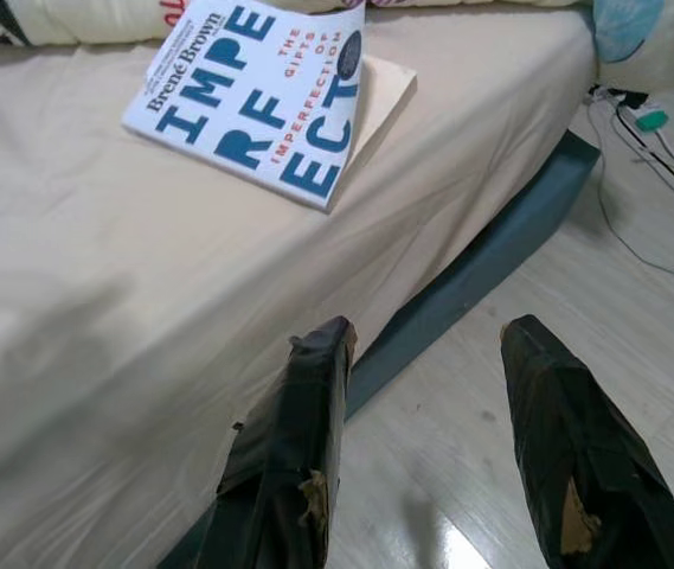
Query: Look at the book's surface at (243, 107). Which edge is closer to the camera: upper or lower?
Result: lower
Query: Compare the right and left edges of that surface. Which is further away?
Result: left
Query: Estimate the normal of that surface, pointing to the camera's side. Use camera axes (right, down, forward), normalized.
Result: x=-0.24, y=-0.28, z=-0.93
